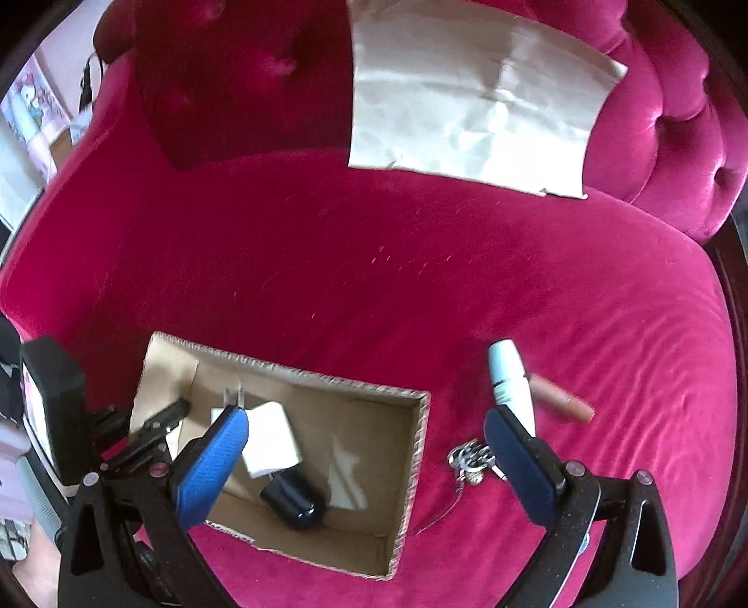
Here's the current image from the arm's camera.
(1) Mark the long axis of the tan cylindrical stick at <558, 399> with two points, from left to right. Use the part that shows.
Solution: <524, 380> and <592, 419>
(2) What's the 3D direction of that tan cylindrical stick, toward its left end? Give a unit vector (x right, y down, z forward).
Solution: (-0.85, -0.44, 0.29)
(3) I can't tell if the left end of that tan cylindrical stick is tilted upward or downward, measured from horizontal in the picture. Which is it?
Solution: upward
